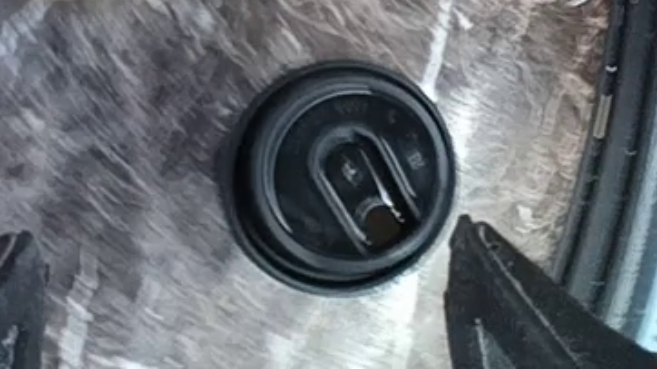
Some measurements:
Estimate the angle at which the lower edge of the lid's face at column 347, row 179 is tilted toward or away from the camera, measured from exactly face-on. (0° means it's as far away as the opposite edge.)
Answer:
Away by 1°
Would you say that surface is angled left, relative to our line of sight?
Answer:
No
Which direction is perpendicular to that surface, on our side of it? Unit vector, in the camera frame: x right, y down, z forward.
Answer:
[0.27, 0.02, -0.96]
